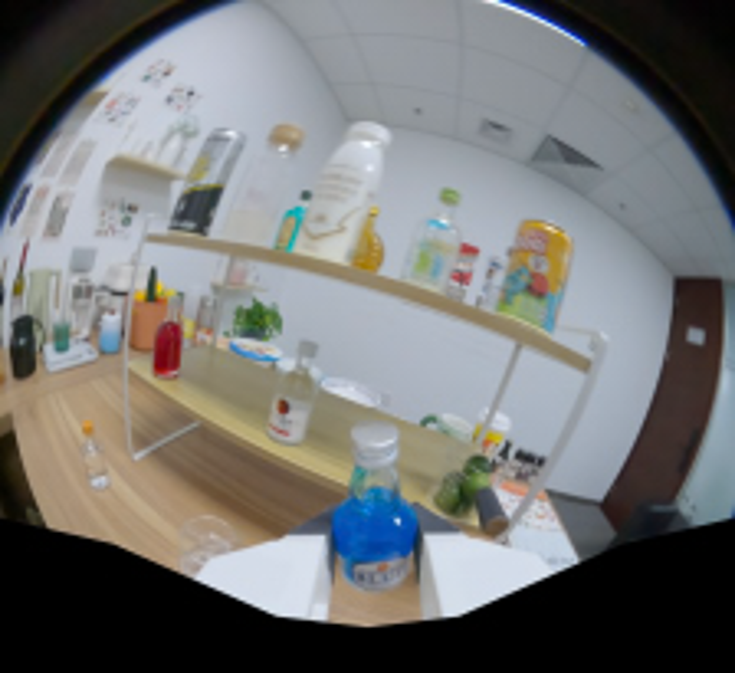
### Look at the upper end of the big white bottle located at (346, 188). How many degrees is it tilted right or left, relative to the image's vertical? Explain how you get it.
Ends: upper (375, 124); lower (321, 258)
Result: right by 22 degrees

